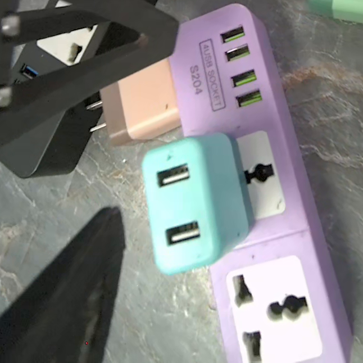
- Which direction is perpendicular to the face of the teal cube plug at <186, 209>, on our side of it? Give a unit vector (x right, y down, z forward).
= (-0.42, 0.10, -0.90)
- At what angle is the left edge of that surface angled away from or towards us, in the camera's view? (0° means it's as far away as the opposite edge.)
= Away by 24°
